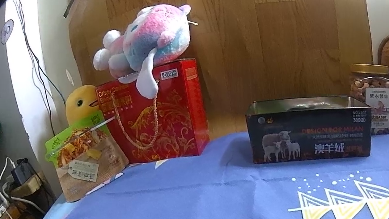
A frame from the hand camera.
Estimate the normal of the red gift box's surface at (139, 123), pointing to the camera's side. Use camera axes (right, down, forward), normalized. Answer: (-0.24, 0.21, -0.95)
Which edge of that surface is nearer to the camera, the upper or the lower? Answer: upper
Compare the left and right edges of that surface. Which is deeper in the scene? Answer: left
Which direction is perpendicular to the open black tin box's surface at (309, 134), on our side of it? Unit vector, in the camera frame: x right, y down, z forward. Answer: (-0.31, 0.21, -0.93)
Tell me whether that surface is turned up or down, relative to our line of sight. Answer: down
